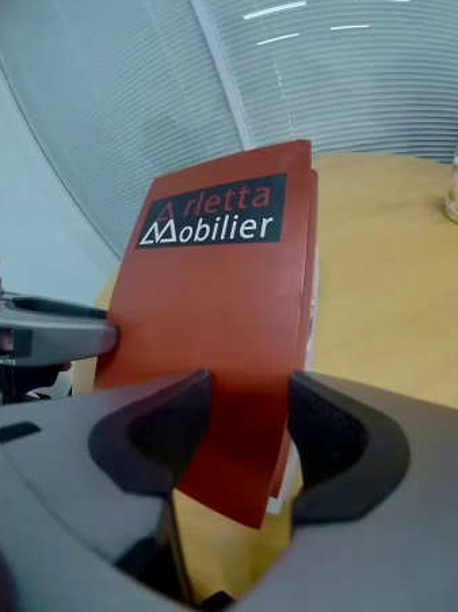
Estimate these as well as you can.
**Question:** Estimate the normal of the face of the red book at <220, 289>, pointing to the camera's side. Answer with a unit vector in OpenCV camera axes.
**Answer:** x=-0.45, y=-0.15, z=-0.88

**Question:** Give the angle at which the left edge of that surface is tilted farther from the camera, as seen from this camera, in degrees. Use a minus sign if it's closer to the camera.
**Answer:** 30

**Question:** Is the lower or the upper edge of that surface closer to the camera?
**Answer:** The lower edge.

